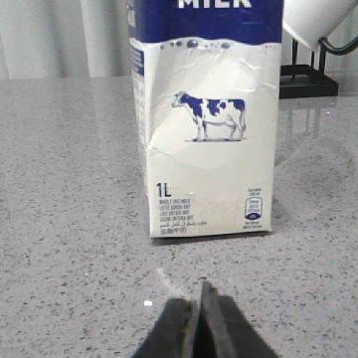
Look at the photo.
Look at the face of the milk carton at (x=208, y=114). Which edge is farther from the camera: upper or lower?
Lower
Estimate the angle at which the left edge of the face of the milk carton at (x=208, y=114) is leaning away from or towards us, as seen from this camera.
Towards by 7 deg
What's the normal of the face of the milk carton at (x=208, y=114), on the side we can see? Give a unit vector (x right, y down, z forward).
x=0.06, y=0.34, z=-0.94
